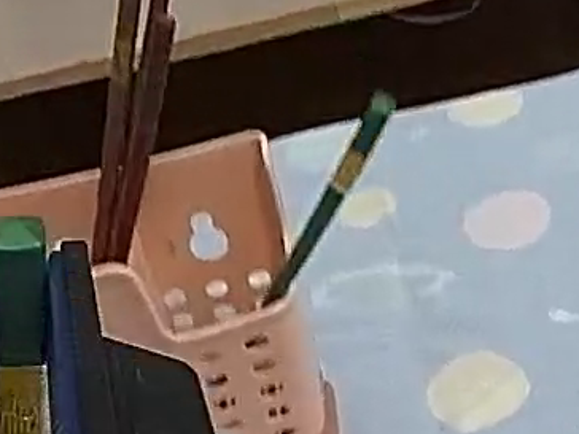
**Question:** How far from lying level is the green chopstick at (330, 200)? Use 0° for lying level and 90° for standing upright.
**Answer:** 56 degrees.

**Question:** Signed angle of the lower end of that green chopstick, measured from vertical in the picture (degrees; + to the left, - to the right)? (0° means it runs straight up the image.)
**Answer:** 30

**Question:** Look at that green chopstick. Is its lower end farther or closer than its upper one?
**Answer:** Farther.

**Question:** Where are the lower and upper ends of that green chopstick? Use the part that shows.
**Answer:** (269, 304) and (389, 94)

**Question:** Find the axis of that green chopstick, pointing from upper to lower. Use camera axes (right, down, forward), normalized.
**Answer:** (-0.29, 0.54, 0.79)

